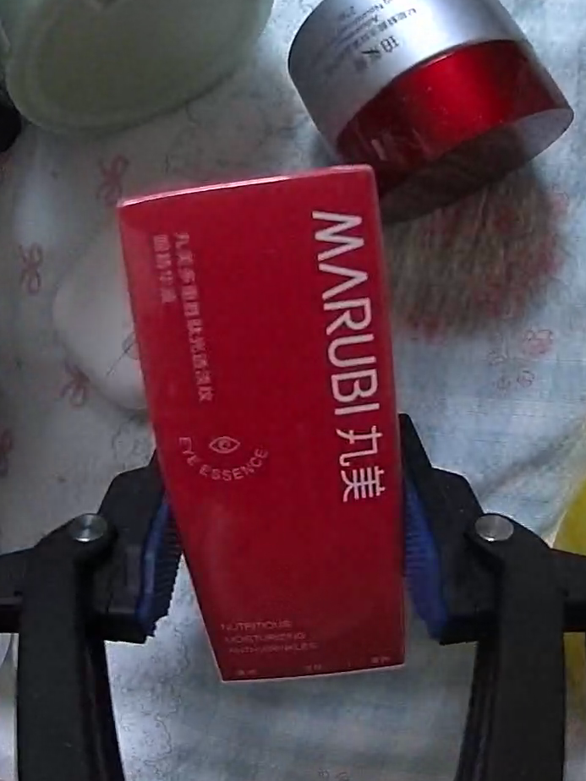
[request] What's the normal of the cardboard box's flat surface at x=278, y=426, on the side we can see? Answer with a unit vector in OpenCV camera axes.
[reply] x=0.03, y=0.30, z=-0.95
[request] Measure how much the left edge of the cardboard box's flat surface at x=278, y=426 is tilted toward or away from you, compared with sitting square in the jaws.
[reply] Toward by 1°.
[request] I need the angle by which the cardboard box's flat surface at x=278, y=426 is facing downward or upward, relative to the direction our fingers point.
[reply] Up by 7°.
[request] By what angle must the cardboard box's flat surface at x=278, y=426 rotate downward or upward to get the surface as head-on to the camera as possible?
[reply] Turn it up by 21°.
